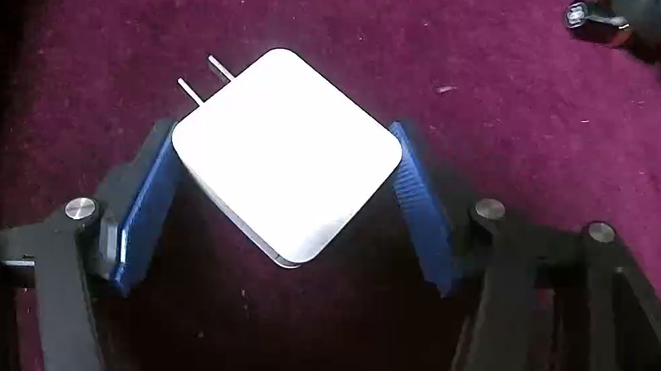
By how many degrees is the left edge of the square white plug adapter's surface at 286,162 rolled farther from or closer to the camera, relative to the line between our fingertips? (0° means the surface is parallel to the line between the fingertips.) closer to the camera by 2°
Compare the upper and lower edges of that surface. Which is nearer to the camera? the lower edge
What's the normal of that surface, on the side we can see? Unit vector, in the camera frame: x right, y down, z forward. (0.15, -0.22, -0.96)
